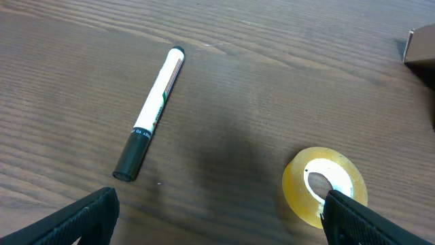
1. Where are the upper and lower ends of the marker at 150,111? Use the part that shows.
178,46 and 122,180
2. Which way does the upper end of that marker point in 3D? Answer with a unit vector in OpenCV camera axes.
[0.18, -0.83, 0.53]
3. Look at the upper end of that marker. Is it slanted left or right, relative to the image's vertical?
Right
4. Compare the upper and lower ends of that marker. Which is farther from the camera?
Upper
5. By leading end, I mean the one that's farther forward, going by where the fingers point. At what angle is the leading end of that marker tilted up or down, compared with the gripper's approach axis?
31 deg up
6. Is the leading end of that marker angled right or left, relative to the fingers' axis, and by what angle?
11 deg right
